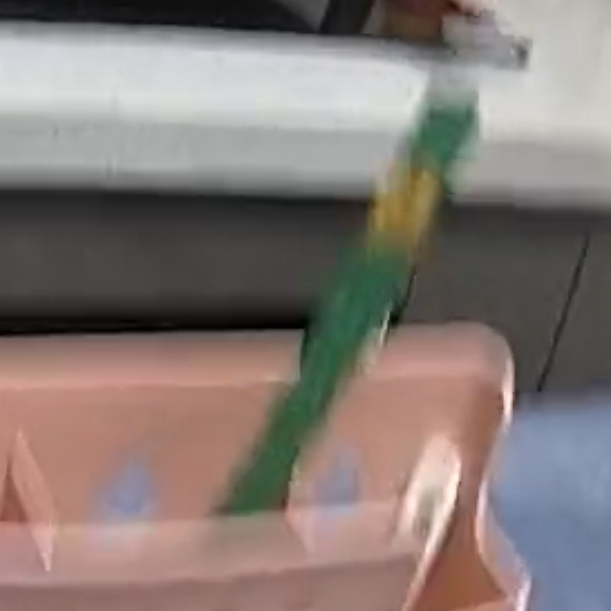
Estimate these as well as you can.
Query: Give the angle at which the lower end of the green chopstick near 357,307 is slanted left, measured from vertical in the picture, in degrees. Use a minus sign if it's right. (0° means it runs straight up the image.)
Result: 28
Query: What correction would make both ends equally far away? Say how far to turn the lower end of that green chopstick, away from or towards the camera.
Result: turn it towards the camera by 3 degrees
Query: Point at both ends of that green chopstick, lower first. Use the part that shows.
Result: 239,523 and 465,87
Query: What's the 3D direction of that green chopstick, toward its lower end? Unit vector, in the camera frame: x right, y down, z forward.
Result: x=-0.48, y=0.88, z=0.07
